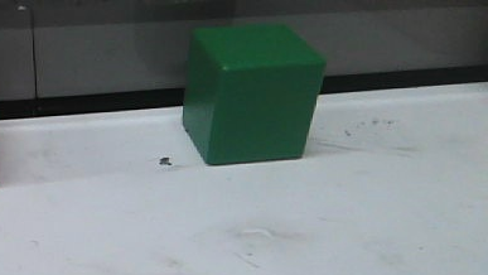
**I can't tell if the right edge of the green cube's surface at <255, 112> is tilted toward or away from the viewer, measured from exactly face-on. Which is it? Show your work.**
Normal (right, down, forward): [0.28, 0.49, -0.83]
Result: Away from the viewer

